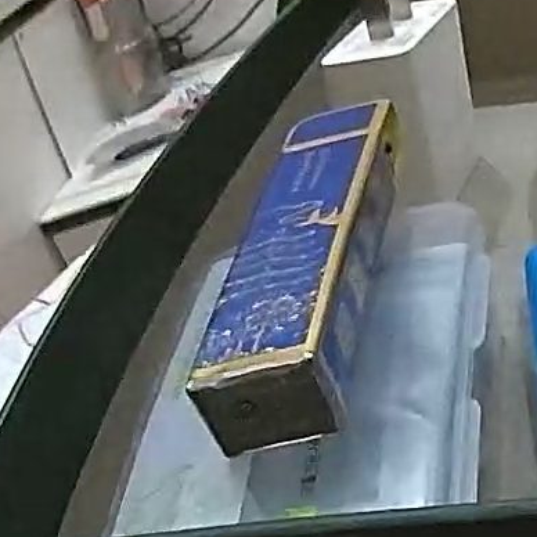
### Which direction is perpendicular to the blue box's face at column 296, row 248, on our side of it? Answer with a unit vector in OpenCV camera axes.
(-0.36, -0.78, -0.51)

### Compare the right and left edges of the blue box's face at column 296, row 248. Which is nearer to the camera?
The right edge.

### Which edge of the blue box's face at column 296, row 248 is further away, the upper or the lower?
The upper edge.

